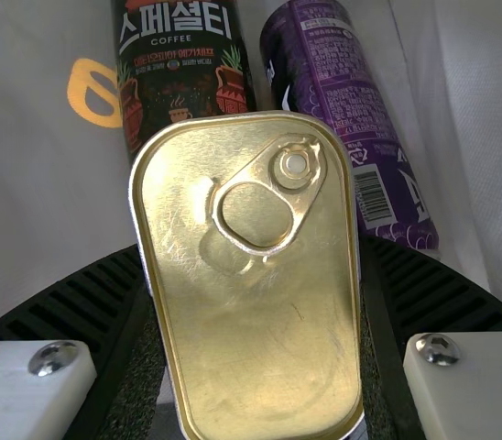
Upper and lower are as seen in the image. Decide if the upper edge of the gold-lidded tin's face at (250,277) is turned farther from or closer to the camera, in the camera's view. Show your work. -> Normal (right, down, forward): x=-0.02, y=0.16, z=-0.99
Result: Closer.
